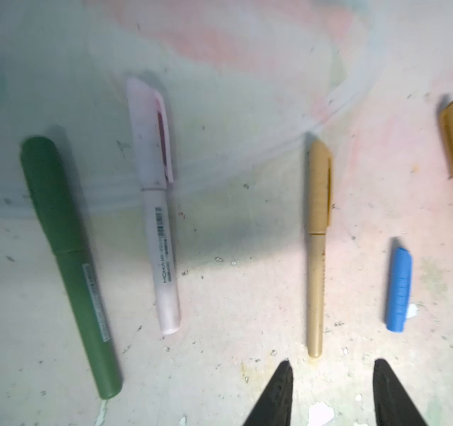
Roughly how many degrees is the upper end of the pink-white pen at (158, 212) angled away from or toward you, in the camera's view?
Away by 6 degrees.
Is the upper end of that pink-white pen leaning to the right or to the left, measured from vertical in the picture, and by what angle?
Left by 6 degrees.
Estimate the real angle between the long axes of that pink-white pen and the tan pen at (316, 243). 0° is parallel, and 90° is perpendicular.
6 degrees.
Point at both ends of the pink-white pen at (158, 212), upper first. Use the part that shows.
(144, 77) and (169, 334)
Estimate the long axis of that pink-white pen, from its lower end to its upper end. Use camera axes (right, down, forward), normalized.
[-0.07, -0.99, 0.08]
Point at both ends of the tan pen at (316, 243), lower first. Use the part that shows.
(314, 358) and (318, 134)
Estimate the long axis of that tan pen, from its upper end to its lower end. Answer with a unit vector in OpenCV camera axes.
[-0.02, 1.00, -0.03]
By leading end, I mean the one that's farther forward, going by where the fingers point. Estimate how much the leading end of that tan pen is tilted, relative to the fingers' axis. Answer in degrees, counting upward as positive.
65
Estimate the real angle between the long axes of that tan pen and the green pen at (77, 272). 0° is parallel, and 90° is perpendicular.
12 degrees.
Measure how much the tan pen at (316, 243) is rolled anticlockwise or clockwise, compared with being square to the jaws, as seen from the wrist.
Clockwise by 1 degree.
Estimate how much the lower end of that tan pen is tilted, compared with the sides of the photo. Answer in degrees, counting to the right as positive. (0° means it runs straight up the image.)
-1
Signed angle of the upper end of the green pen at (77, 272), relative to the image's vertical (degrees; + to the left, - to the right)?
16
